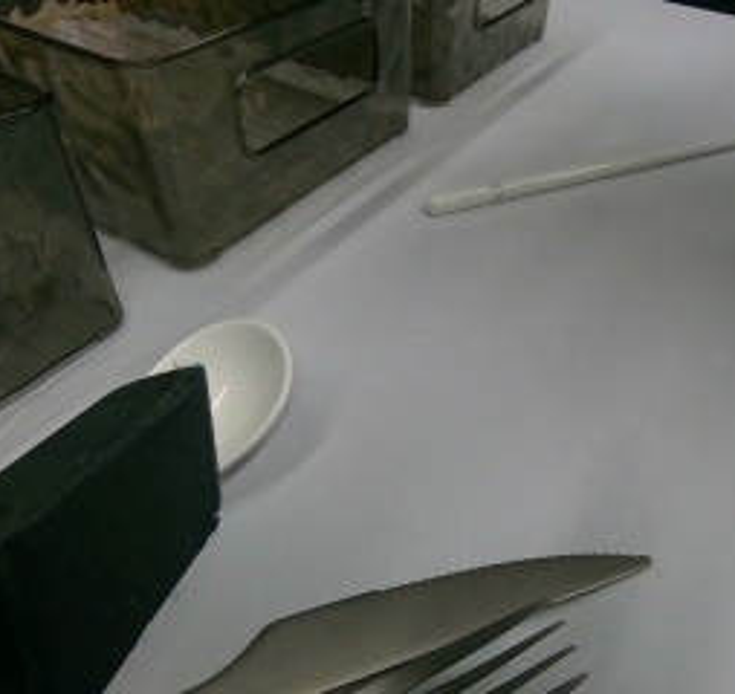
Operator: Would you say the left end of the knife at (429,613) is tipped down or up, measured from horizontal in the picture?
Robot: Down.
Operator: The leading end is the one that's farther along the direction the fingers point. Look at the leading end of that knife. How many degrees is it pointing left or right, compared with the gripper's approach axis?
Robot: Right by 72°.
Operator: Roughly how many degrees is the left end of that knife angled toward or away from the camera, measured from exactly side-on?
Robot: Toward the camera by 10°.
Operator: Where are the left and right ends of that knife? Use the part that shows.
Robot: (188,678) and (647,553)
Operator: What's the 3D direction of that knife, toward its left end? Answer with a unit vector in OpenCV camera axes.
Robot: [-0.98, 0.15, -0.13]
